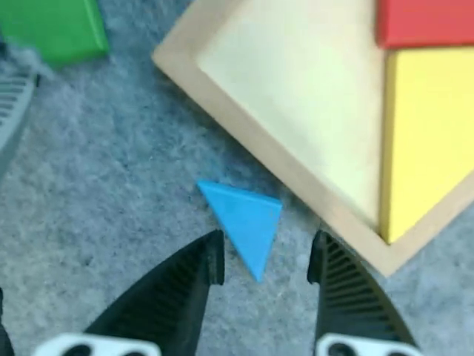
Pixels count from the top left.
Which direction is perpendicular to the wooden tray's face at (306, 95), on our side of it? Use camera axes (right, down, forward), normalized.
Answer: (-0.08, 0.18, -0.98)
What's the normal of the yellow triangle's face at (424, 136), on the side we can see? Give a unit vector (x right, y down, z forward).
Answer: (-0.10, 0.18, -0.98)
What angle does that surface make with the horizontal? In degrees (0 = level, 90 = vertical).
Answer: 1 degree
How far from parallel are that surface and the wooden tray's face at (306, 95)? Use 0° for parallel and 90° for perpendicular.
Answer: 2 degrees
